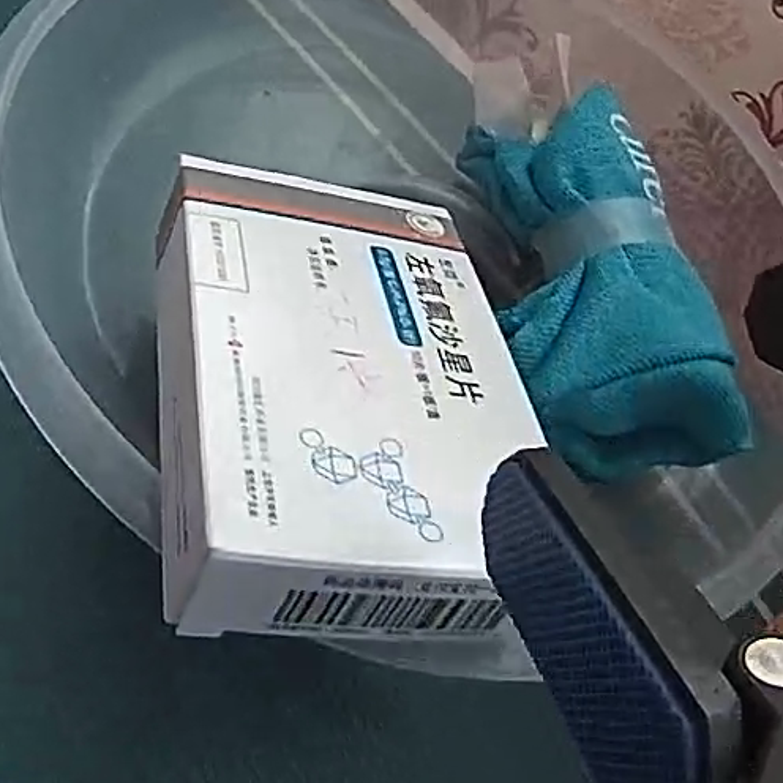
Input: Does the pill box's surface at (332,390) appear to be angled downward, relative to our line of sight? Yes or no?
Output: no
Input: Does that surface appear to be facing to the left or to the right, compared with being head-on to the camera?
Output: right
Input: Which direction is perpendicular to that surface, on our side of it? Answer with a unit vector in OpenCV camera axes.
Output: x=0.38, y=-0.64, z=-0.67
